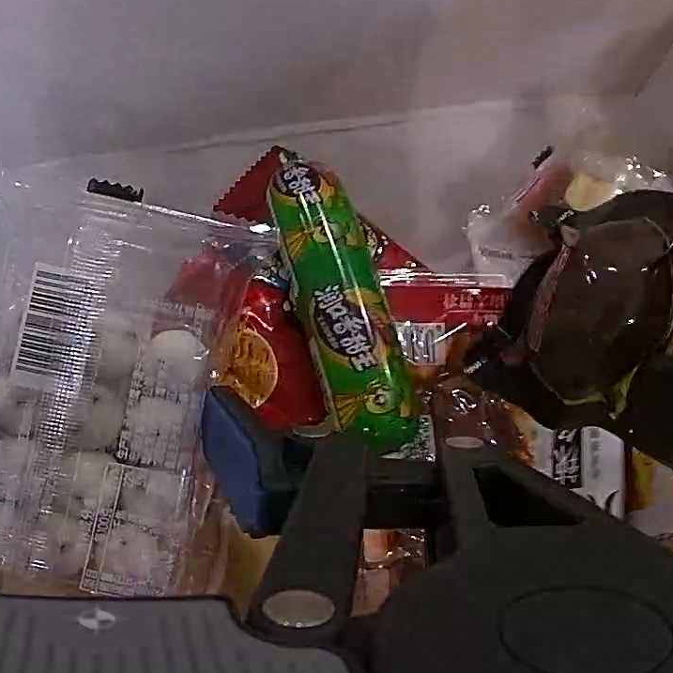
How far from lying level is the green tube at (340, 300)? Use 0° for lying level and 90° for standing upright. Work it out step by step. Ends: upper (290, 149); lower (383, 453)
Axis, lower to upper (right, down, forward): [-0.29, -0.94, 0.20]
Up: [0.17, -0.26, -0.95]
Result: 0 degrees
